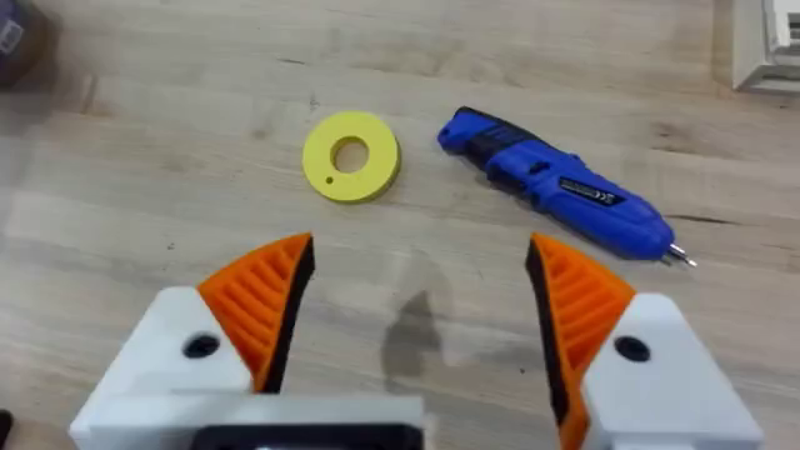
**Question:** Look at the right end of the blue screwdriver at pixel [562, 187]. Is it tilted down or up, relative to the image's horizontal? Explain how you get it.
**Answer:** Ends: right [694, 266]; left [448, 118]
Result: down

